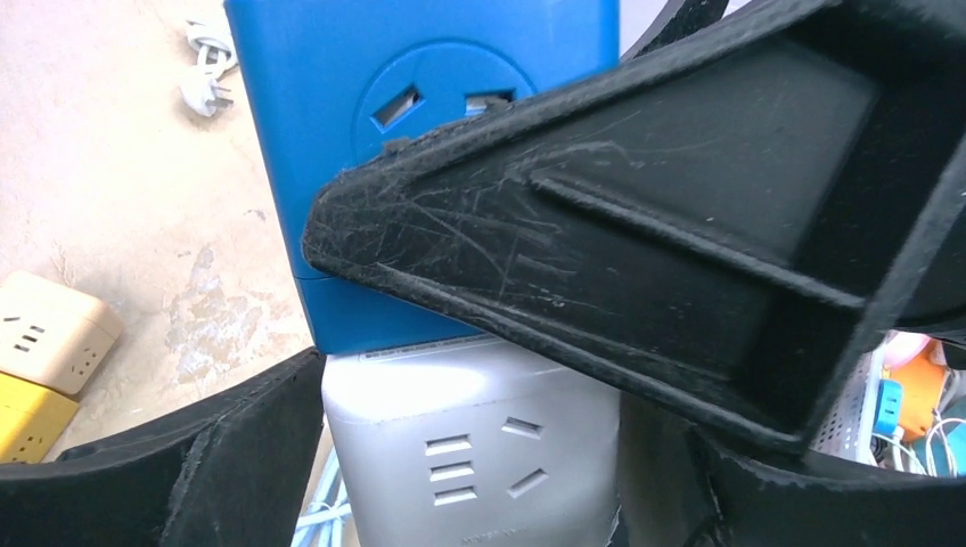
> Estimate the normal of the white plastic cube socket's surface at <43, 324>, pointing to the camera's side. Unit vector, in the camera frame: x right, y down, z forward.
x=0.36, y=-0.34, z=-0.87
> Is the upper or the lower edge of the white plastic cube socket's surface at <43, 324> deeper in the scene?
the upper edge
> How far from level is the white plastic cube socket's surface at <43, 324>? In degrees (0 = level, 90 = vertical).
4°
